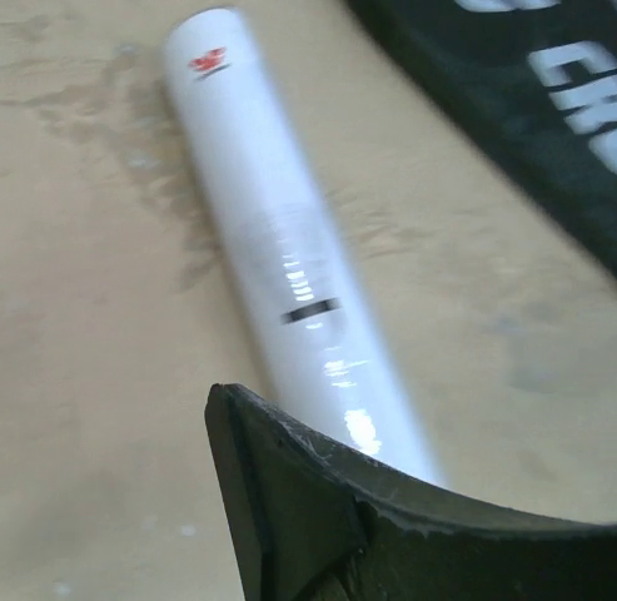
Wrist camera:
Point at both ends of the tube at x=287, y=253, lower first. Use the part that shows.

x=384, y=499 and x=191, y=16

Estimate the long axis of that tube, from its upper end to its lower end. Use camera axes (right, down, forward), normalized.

(0.34, 0.91, -0.22)

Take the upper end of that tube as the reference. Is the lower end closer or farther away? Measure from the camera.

closer

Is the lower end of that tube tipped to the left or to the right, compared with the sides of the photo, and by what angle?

right by 22°

